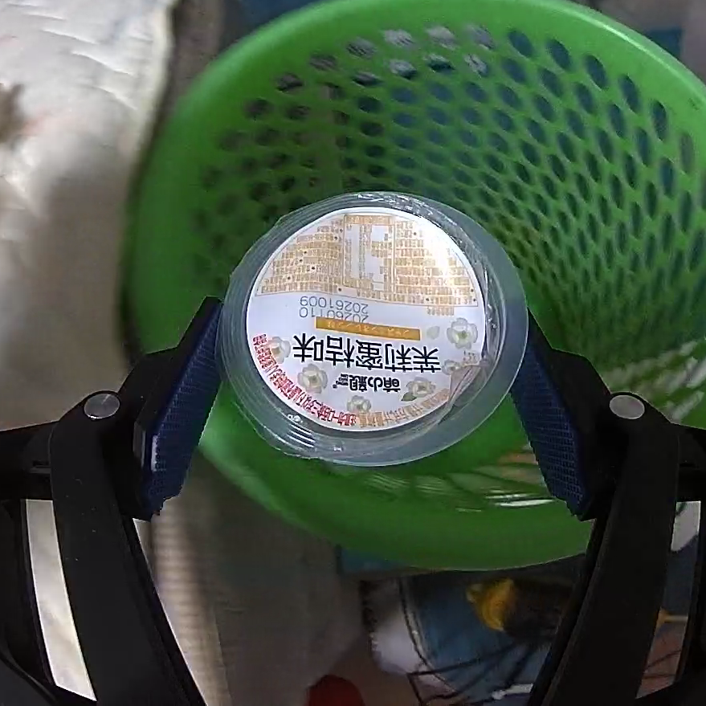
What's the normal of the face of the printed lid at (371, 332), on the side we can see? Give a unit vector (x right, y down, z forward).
[0.02, -0.23, -0.97]
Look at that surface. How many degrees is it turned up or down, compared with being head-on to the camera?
16 degrees up
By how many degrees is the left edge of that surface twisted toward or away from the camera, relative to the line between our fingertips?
2 degrees toward
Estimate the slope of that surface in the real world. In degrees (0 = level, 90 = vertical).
11 degrees
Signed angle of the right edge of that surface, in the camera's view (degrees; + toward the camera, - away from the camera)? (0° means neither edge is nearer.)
-3
